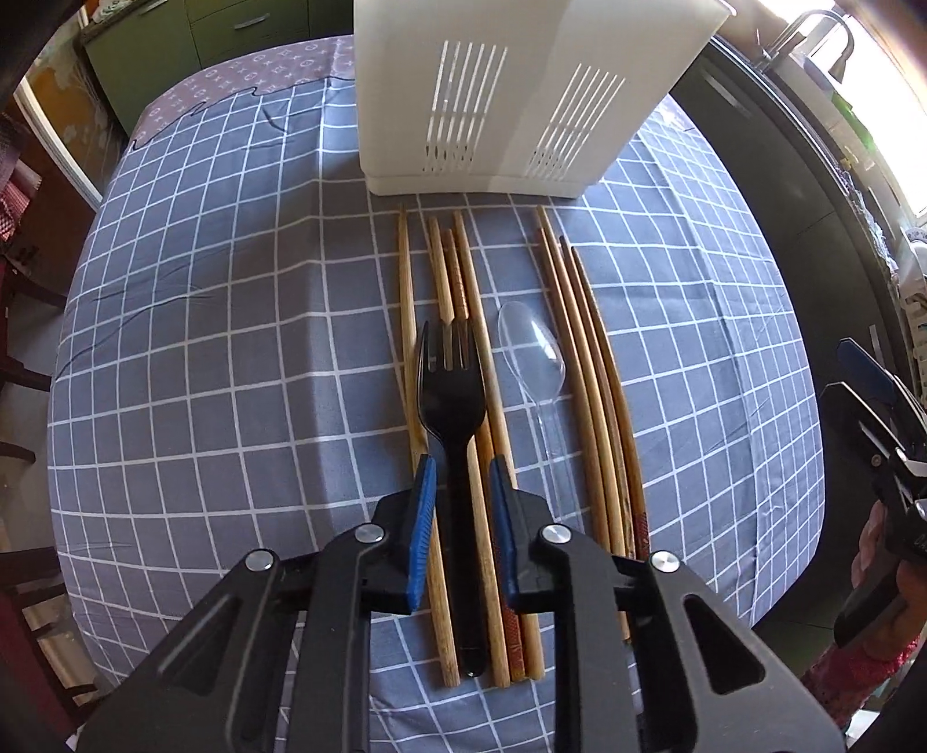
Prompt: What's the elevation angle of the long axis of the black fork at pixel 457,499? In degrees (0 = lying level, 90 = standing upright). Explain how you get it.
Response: Ends: lower 469,676; upper 447,319
Axis, upper to lower (right, down, forward): x=0.06, y=0.99, z=-0.13
Up: x=0.18, y=-0.22, z=-0.96
Result: 5 degrees.

